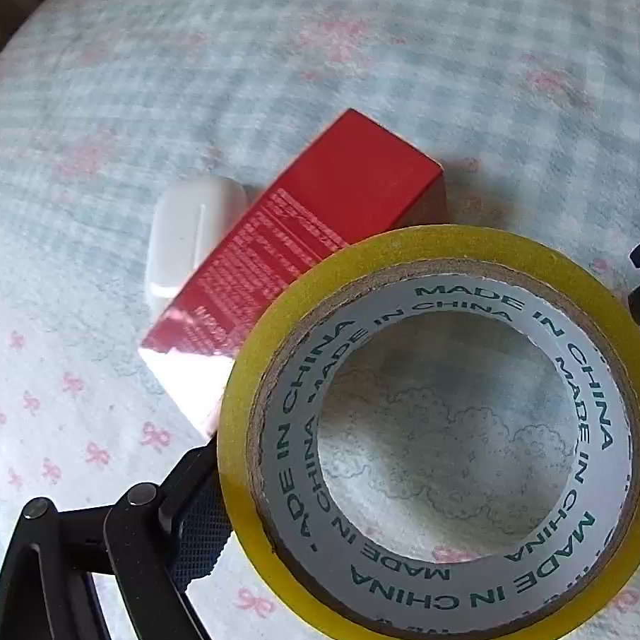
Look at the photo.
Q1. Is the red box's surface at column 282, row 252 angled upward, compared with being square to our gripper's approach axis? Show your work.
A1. Normal (right, down, forward): x=-0.27, y=-0.20, z=-0.94
Fingers: x=0.26, y=-0.34, z=0.90
Result: Yes.

